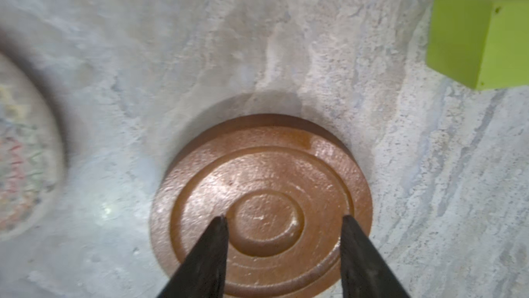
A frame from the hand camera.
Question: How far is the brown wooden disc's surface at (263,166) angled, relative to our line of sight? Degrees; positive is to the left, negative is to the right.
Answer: -3

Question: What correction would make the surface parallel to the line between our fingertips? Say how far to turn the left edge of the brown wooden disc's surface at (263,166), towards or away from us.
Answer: Turn it away from us by 6°.

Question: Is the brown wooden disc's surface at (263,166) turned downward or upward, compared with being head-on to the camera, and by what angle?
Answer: Down by 36°.

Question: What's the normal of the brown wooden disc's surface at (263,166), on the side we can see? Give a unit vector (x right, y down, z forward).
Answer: [0.04, 0.54, -0.84]

